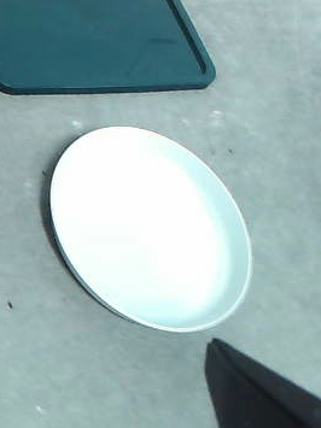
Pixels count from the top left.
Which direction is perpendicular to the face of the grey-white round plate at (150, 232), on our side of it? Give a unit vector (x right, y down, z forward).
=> x=0.54, y=-0.45, z=-0.71
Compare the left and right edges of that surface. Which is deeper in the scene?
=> right
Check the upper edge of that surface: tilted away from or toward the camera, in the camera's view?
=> away
